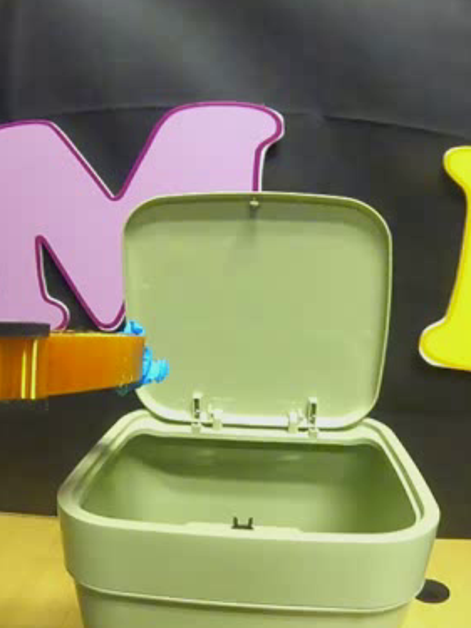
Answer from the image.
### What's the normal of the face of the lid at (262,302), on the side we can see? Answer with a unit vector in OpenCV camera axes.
x=-0.07, y=0.16, z=-0.98

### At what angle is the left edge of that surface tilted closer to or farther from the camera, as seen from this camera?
1° farther

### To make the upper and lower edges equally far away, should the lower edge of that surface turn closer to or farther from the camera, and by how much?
turn it 8° closer to the camera

